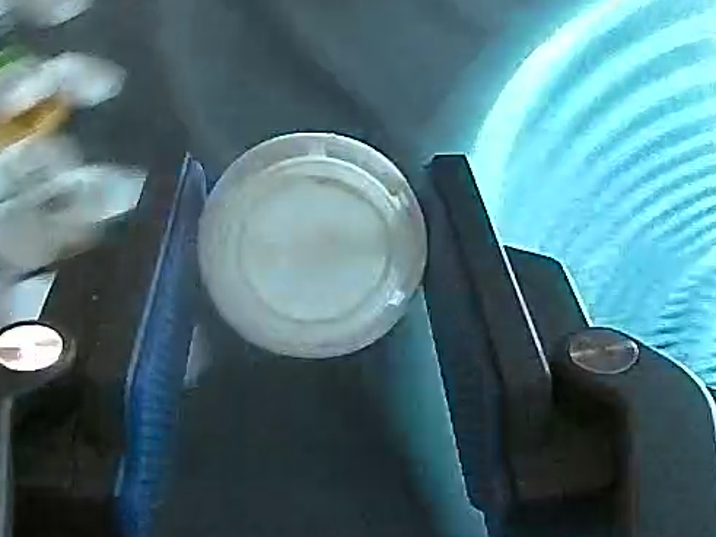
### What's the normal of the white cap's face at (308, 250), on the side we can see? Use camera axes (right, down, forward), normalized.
(-0.02, 0.01, -1.00)

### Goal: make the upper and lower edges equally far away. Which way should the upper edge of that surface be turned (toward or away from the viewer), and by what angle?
0 deg

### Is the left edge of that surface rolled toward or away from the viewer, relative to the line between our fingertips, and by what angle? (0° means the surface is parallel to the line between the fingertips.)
5 deg away

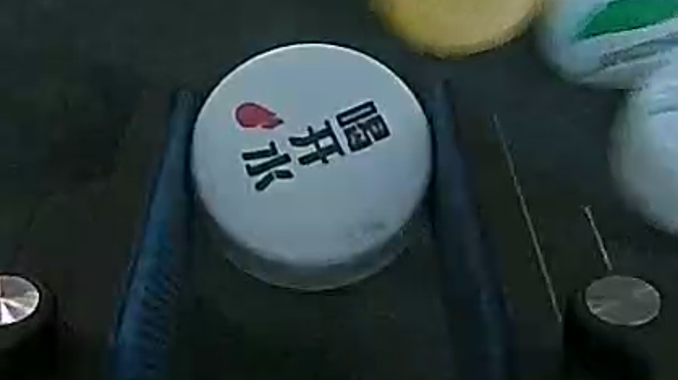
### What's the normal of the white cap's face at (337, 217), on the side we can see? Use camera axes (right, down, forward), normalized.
(0.07, -0.44, -0.89)

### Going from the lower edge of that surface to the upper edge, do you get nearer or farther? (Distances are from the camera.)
farther

